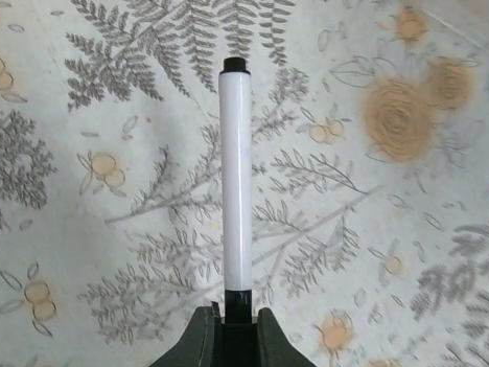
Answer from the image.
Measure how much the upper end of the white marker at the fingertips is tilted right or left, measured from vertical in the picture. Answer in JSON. {"direction": "left", "degrees": 1}
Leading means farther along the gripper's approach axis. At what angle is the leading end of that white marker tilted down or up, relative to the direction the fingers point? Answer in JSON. {"direction": "up", "degrees": 44}
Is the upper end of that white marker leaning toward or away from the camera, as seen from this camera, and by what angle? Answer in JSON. {"direction": "away", "degrees": 4}
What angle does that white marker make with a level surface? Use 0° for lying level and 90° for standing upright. 8 degrees
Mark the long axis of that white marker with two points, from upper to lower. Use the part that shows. (234, 57) and (238, 323)
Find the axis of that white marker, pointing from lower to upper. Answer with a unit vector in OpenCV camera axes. x=-0.01, y=-1.00, z=0.08
